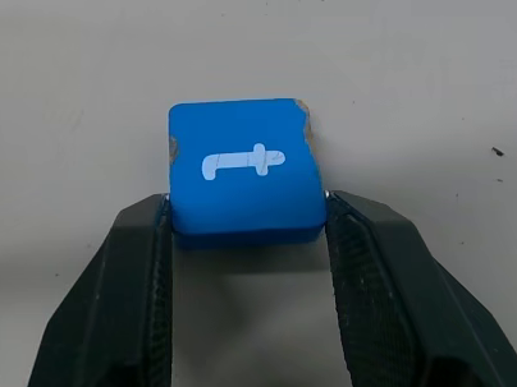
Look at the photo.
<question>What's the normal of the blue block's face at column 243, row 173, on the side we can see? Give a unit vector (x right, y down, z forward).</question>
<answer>(0.07, -0.41, -0.91)</answer>
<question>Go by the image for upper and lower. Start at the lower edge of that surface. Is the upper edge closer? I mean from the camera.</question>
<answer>no</answer>
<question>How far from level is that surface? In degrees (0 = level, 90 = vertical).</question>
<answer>3 deg</answer>
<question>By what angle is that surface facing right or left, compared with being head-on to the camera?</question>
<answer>3 deg right</answer>
